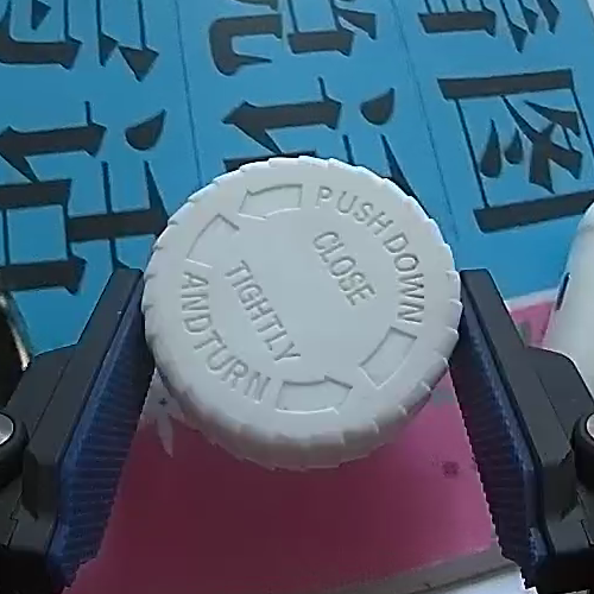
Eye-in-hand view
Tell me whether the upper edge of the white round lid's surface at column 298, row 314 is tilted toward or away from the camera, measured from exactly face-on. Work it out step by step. Normal (right, down, forward): x=0.04, y=-0.27, z=-0.96
Result: away from the camera
